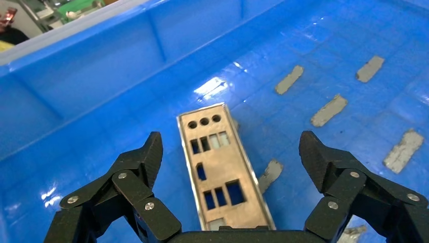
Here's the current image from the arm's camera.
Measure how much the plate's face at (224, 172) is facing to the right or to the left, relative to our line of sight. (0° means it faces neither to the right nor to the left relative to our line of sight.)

Left by 3°.

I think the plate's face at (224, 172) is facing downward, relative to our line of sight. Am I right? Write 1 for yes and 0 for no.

0

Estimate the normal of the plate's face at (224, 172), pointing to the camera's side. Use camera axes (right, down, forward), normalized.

(-0.08, -0.54, -0.84)

